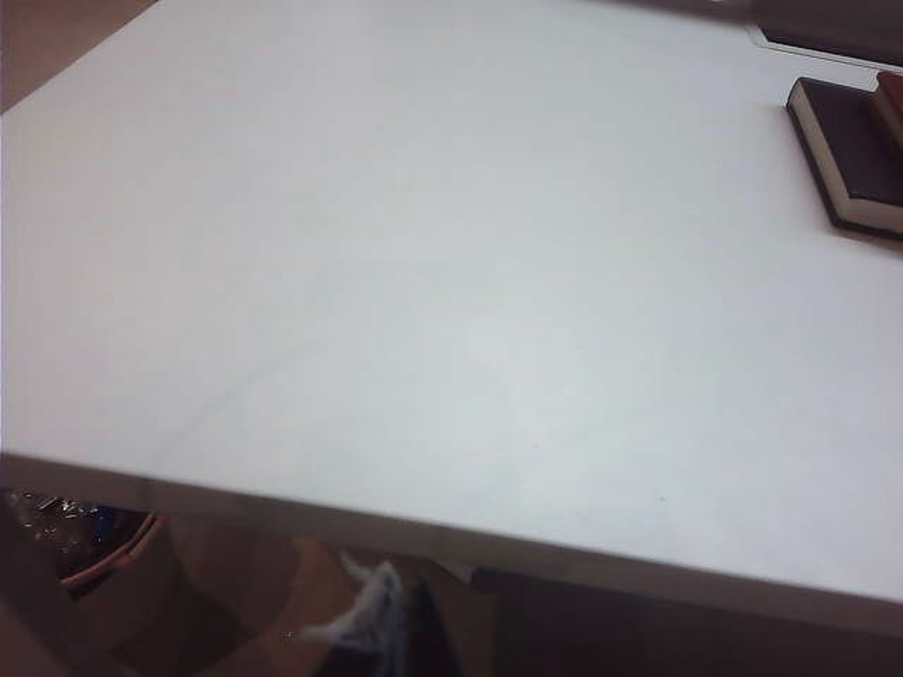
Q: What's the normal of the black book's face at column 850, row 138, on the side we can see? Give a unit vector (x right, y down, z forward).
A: [0.08, -0.70, -0.71]
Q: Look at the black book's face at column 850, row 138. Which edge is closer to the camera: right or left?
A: the left edge
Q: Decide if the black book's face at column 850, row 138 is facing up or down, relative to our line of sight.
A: up
